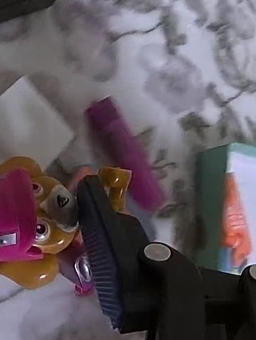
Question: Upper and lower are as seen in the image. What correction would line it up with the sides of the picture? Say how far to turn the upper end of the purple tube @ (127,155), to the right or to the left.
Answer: turn it to the right by 31 degrees

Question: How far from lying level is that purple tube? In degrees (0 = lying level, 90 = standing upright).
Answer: 1 degree

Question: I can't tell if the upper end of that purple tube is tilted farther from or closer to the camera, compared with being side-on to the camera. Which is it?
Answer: closer to the camera

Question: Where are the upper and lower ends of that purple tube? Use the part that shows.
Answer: (94,102) and (159,209)

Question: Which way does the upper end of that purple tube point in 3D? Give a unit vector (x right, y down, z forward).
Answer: [-0.51, -0.82, -0.26]

